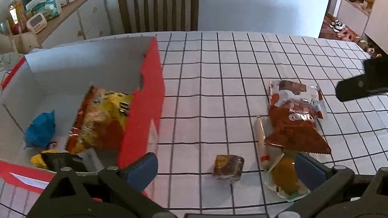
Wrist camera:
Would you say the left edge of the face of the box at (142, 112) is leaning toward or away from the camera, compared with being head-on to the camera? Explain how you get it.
Normal (right, down, forward): x=1.00, y=-0.04, z=-0.05
Result: Toward the camera
